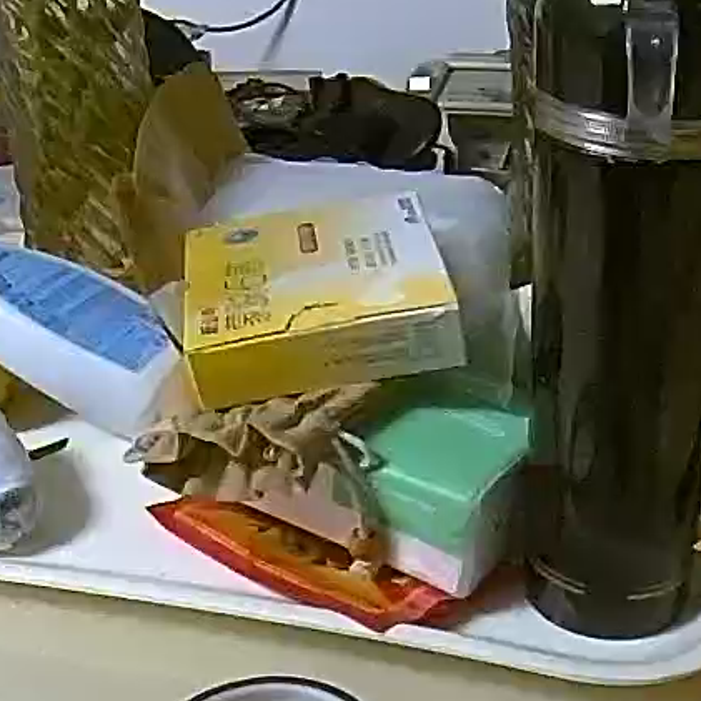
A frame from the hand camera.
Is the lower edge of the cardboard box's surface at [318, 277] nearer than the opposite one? yes
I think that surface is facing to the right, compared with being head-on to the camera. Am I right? no
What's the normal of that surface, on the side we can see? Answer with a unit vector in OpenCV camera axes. x=-0.15, y=-0.84, z=-0.52
